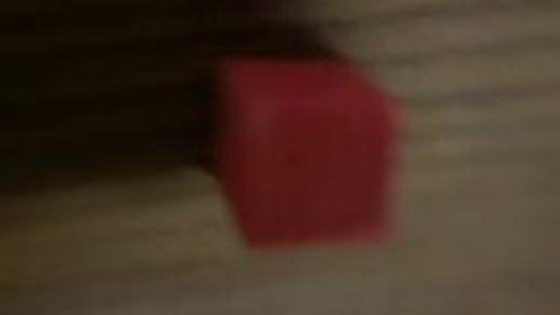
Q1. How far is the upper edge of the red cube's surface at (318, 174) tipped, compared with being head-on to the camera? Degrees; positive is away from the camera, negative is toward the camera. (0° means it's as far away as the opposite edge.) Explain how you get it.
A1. Normal (right, down, forward): (0.21, 0.35, -0.91)
Result: -22

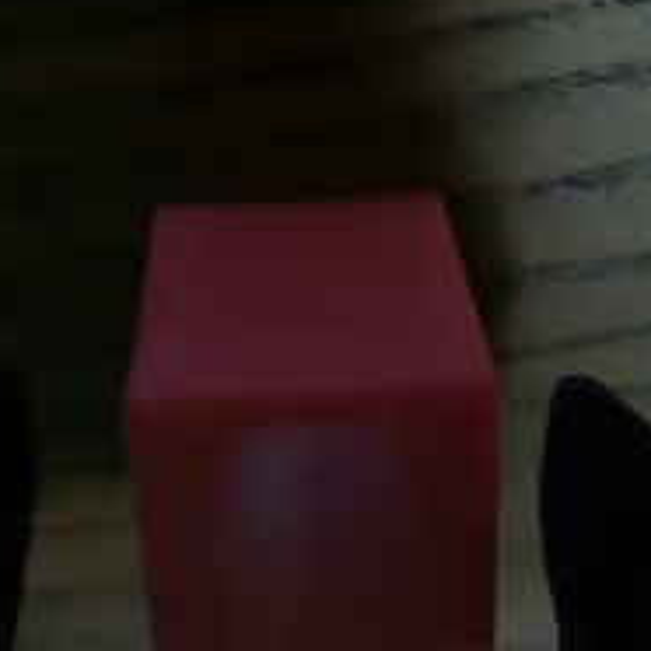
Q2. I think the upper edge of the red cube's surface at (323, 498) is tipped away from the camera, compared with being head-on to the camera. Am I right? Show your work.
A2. Normal (right, down, forward): (0.08, 0.46, -0.89)
Result: no

